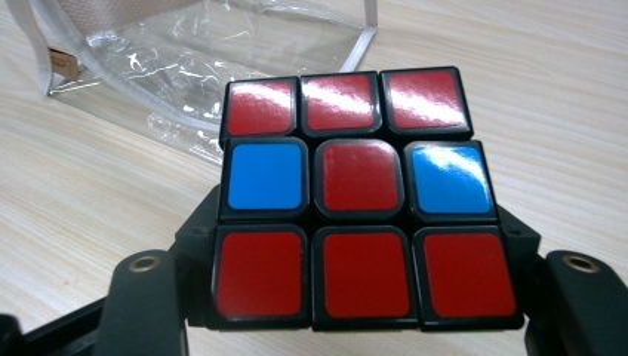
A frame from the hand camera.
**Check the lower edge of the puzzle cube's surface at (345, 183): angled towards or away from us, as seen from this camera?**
towards

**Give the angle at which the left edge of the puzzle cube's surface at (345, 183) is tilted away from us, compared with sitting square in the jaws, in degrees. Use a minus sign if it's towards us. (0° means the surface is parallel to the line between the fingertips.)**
3

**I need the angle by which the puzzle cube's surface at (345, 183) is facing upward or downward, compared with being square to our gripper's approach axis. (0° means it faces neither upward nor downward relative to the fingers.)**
up by 44°

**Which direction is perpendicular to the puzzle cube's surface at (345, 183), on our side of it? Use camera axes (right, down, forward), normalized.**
x=-0.04, y=-0.44, z=-0.90

